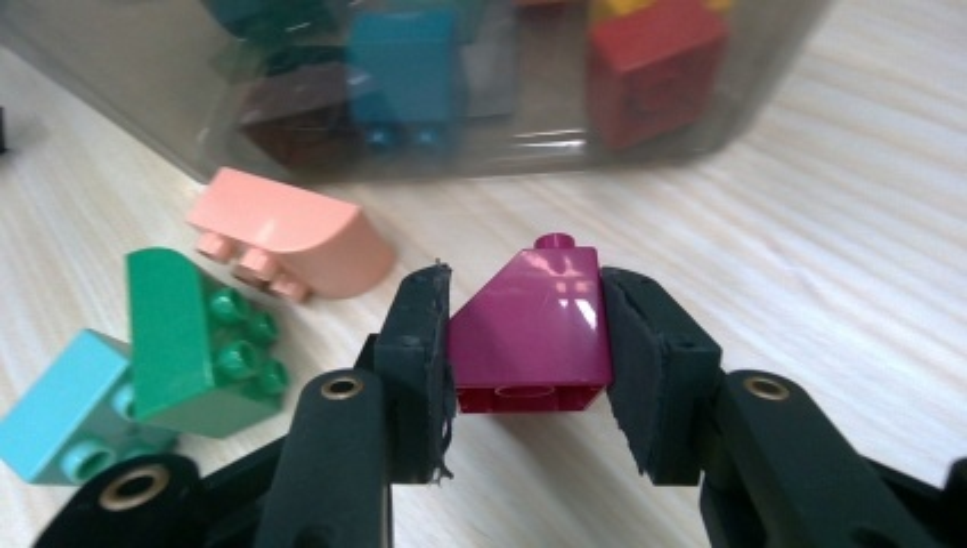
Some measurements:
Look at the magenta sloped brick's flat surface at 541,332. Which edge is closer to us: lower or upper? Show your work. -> Normal (right, down, forward): [-0.12, -0.42, -0.90]
Result: Lower
